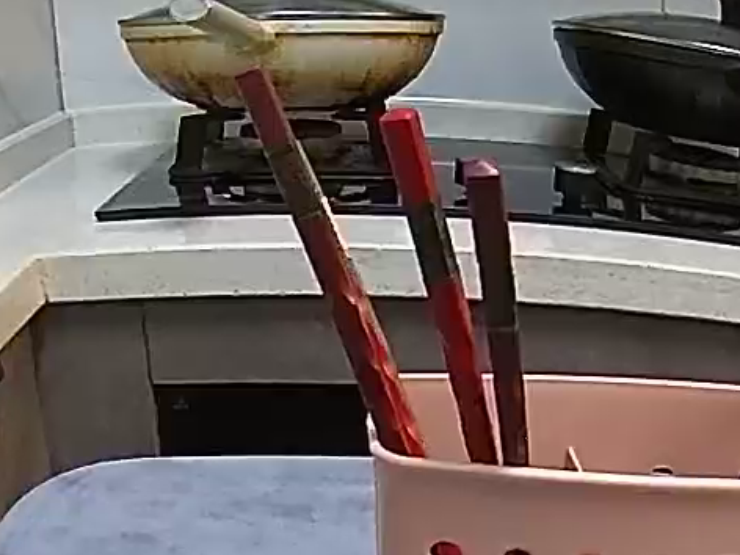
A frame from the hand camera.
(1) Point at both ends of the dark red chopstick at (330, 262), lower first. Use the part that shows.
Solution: (408, 461) and (247, 68)
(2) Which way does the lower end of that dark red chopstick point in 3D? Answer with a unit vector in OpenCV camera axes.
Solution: (0.33, 0.89, 0.31)
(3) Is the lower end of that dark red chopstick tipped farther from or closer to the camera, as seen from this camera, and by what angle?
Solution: farther by 18 degrees
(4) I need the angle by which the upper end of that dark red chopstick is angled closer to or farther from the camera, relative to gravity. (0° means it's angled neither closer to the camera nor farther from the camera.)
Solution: closer by 2 degrees
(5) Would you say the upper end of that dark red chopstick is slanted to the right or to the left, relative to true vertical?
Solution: left
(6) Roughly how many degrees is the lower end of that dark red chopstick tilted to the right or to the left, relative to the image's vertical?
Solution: right by 22 degrees
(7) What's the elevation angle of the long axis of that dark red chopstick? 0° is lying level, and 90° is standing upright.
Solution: 71 degrees
